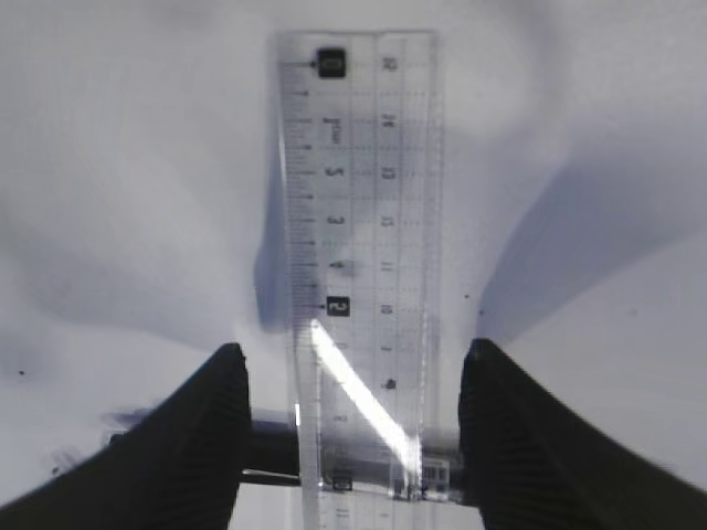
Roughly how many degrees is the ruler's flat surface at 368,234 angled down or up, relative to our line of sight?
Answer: 28° down
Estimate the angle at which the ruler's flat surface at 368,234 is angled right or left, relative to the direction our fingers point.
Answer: 6° left
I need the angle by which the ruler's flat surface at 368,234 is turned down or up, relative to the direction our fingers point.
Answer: 5° down
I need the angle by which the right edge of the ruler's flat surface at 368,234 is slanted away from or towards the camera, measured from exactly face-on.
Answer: 4° towards
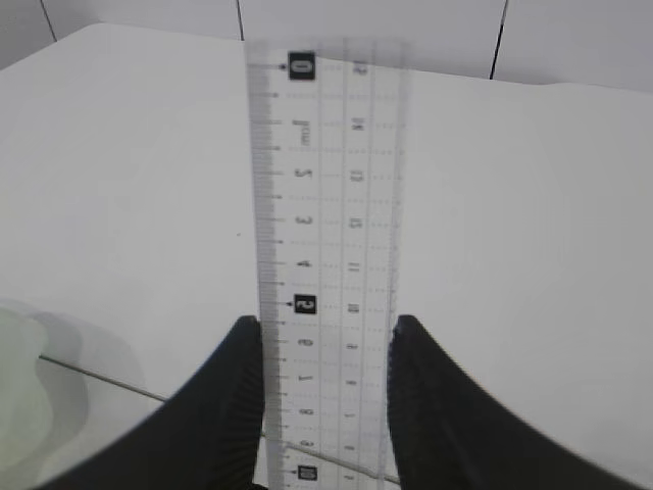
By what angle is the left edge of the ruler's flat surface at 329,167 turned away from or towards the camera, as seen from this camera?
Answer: 3° away
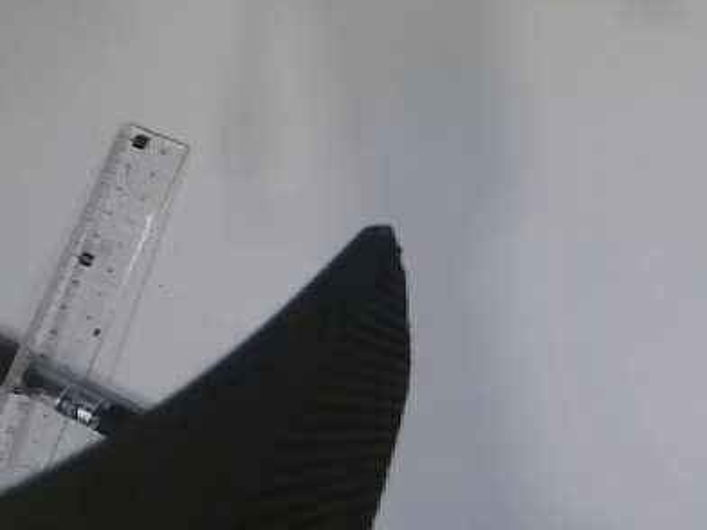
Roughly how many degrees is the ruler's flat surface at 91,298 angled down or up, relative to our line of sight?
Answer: 12° down
